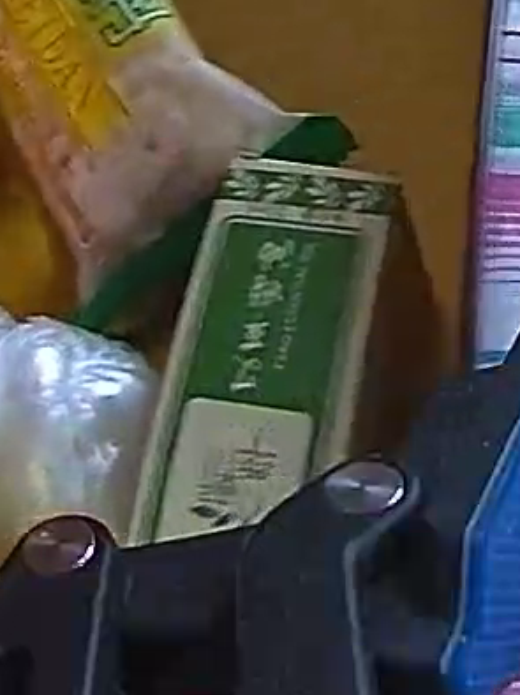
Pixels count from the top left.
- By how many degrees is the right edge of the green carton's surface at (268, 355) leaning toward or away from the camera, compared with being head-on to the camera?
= 19° toward the camera
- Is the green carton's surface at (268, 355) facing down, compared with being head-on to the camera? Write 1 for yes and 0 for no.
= 0
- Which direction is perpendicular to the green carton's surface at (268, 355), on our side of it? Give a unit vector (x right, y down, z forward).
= x=-0.29, y=-0.46, z=-0.84
